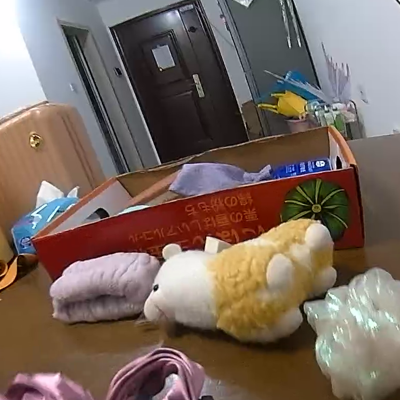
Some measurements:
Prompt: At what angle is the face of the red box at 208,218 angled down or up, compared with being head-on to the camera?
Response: down by 24 deg

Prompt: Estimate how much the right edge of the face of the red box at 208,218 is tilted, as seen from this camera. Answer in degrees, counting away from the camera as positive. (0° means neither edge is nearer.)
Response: -13

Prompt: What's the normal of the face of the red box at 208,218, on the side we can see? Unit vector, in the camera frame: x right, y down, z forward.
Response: [-0.22, 0.36, -0.91]

